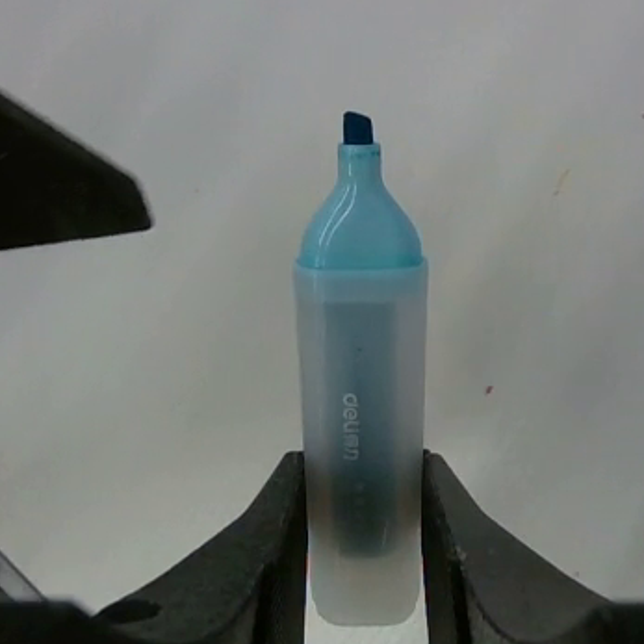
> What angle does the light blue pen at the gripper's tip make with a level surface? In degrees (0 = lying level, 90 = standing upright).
31°
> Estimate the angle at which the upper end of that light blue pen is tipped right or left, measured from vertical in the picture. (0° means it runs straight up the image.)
Left by 1°
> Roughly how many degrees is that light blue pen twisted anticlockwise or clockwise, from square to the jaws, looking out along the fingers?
Anticlockwise by 1°
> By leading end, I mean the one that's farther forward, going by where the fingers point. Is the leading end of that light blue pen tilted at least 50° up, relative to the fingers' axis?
Yep
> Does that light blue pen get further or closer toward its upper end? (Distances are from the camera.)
Closer
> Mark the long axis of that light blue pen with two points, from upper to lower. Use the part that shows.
<357, 114> and <368, 624>
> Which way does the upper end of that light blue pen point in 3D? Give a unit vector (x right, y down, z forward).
[-0.04, -0.96, -0.27]
